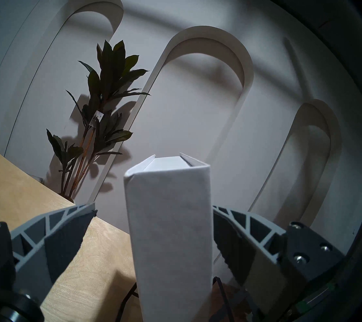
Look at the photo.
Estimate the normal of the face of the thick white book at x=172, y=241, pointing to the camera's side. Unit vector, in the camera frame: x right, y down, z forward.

[0.07, 0.07, -1.00]

